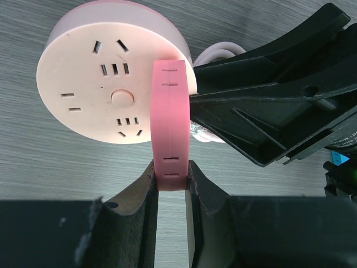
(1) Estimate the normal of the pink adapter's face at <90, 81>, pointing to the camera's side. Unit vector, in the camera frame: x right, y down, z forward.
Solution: x=0.12, y=0.74, z=-0.66
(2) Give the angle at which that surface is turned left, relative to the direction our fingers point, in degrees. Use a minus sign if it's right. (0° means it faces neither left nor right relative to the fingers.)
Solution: -6
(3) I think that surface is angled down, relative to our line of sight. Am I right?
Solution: yes
